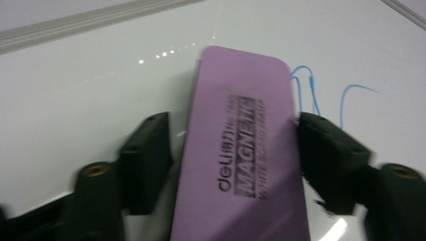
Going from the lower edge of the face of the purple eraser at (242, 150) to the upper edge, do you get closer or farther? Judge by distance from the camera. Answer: Farther.
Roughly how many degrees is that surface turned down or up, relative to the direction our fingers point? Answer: 44° up.
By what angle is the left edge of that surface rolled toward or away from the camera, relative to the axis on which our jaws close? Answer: 8° toward the camera.
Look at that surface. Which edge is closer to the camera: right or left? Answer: The left edge.
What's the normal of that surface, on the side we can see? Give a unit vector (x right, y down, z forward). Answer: (0.14, -0.45, -0.88)
